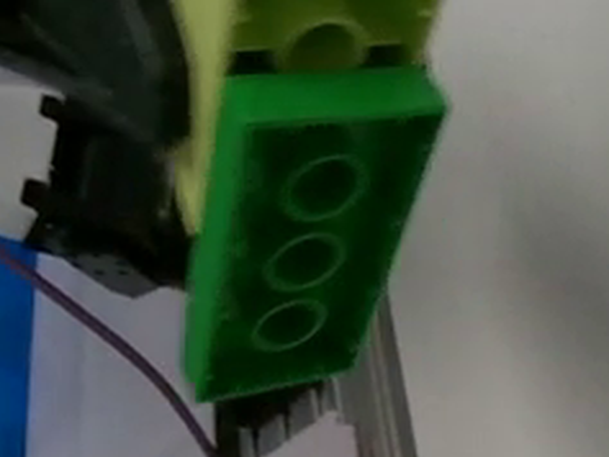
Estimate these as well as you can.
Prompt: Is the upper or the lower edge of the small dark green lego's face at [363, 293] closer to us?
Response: the upper edge

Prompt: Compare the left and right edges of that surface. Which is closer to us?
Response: the left edge

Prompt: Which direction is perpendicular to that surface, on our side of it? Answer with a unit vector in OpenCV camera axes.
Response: x=0.25, y=0.69, z=-0.68

